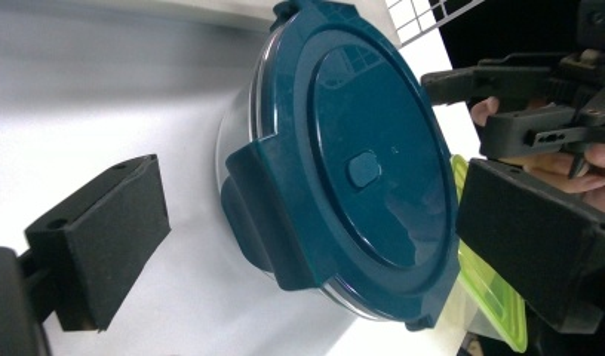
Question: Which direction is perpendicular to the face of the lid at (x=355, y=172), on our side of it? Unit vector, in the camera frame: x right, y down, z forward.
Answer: [0.69, -0.25, -0.68]

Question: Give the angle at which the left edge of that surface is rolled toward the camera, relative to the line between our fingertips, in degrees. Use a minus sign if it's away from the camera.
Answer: 42

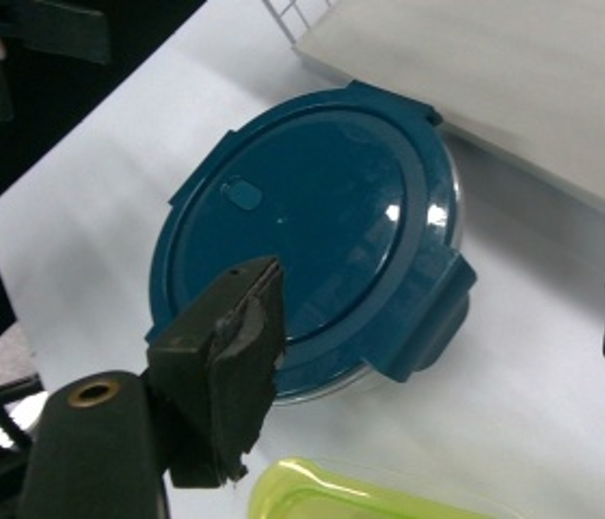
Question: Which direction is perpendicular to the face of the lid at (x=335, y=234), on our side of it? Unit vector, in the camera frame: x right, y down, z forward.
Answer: [-0.51, -0.41, -0.75]

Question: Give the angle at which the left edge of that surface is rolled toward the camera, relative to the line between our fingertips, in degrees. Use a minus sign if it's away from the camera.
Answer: -20

